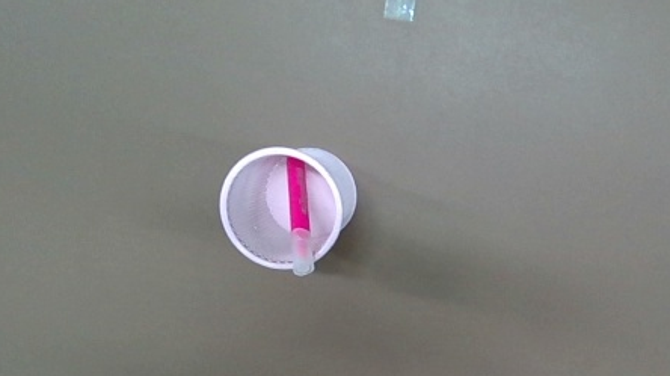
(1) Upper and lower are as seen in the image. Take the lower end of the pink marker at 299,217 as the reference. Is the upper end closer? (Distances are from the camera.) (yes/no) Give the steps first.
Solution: Ends: upper 295,157; lower 304,275
Axis, lower to upper (right, down, forward): x=-0.08, y=-0.68, z=0.73
Result: No
